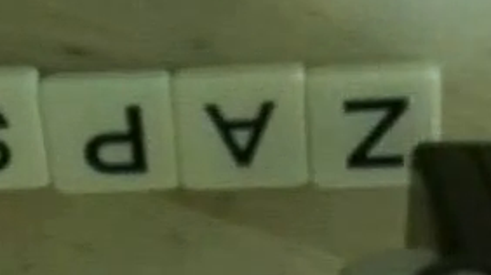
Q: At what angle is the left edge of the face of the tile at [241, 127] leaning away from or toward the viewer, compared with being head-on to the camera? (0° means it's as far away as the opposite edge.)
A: 4 deg toward.
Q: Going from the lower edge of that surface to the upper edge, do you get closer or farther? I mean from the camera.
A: Closer.
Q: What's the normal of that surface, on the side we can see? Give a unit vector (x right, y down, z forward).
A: x=0.07, y=0.44, z=-0.90
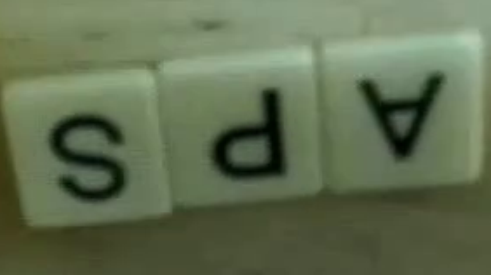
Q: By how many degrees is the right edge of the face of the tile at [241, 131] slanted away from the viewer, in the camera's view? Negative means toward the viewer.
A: 3
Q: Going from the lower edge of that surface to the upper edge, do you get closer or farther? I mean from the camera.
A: Closer.
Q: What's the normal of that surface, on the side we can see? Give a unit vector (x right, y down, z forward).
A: x=0.05, y=0.37, z=-0.93
